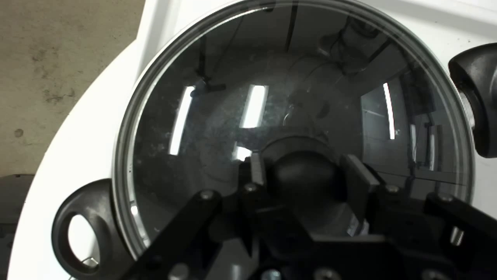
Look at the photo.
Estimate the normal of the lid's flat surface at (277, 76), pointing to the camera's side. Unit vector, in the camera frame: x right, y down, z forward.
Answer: (-0.01, 0.02, -1.00)
